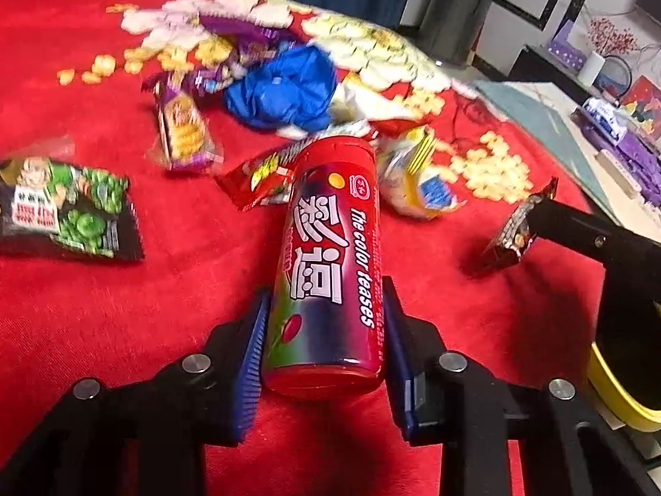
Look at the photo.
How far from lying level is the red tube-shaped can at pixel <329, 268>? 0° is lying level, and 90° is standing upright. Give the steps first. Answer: Ends: upper <338, 135>; lower <318, 399>
Axis, lower to upper (right, down, forward): [0.06, -0.80, 0.60]
Up: [0.29, -0.59, -0.75]
Result: 2°
